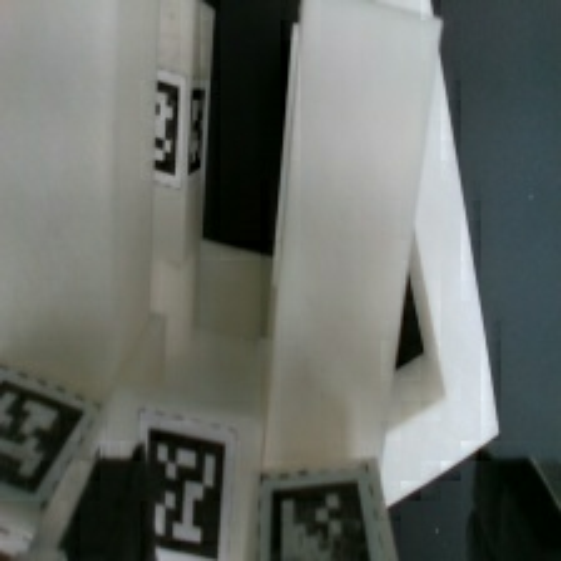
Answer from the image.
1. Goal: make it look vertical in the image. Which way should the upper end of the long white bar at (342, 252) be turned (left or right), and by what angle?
Turn it left by 7°.
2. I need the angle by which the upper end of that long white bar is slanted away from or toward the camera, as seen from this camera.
Toward the camera by 14°.
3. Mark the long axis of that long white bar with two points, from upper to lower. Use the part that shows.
(373, 0) and (313, 491)
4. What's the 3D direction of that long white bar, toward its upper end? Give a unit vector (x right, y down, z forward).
x=0.16, y=-0.95, z=-0.28
